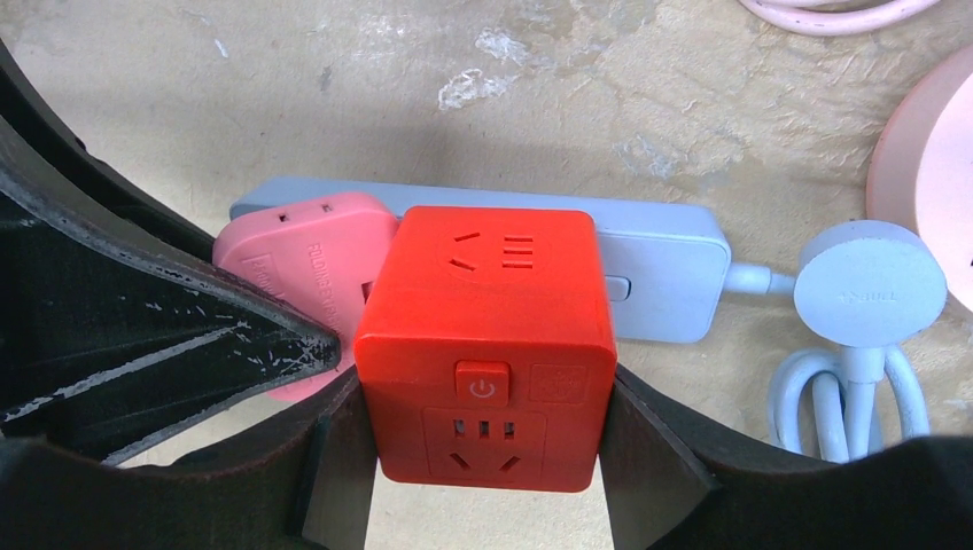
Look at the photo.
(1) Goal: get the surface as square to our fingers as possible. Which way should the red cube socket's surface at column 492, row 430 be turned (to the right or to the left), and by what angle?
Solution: Turn it 2 degrees to the right
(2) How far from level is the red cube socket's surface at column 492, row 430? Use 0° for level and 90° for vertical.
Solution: 26 degrees
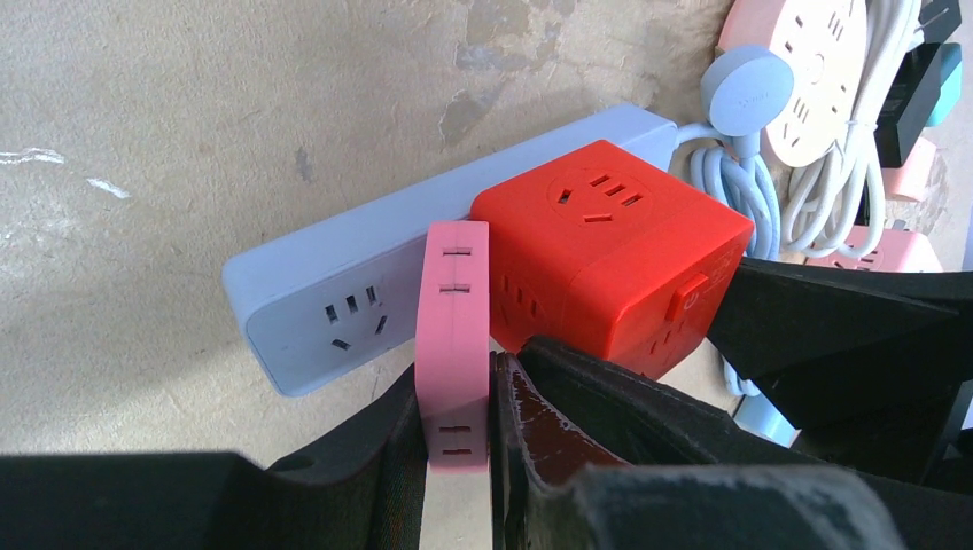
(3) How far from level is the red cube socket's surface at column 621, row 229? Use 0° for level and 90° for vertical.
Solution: 64 degrees
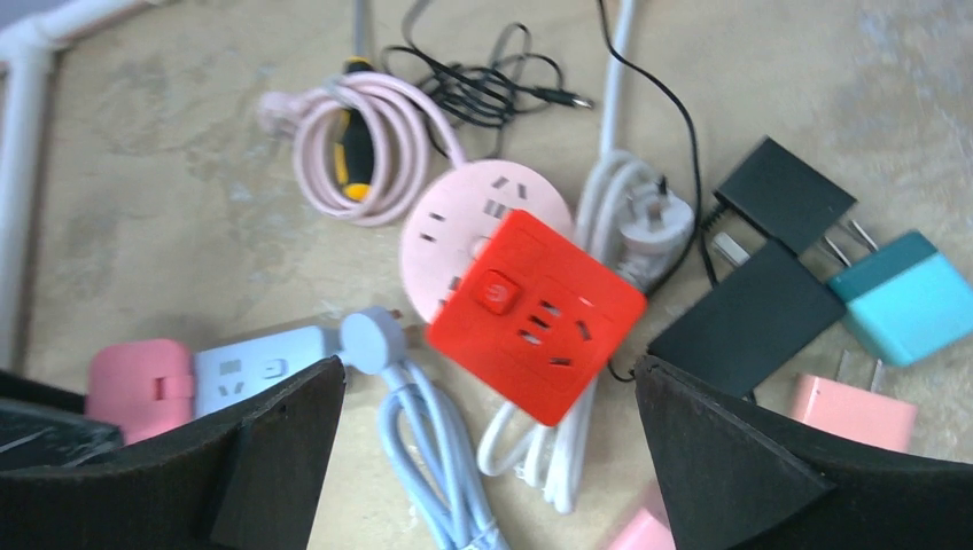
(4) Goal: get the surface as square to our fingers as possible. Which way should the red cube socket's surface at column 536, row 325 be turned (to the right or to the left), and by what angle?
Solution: Turn it 7 degrees to the right
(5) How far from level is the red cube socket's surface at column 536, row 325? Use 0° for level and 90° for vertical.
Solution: 20 degrees
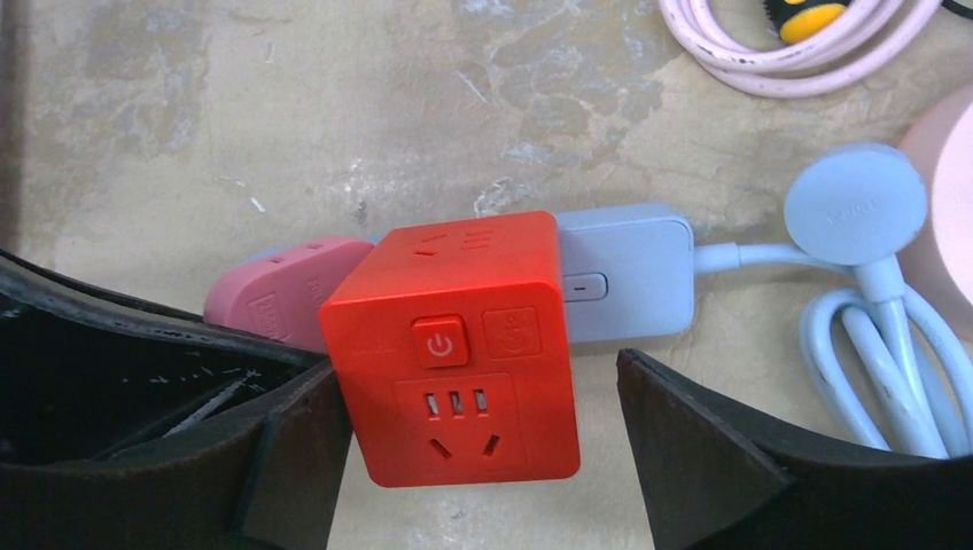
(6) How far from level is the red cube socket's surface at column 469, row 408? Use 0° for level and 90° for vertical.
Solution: 25 degrees
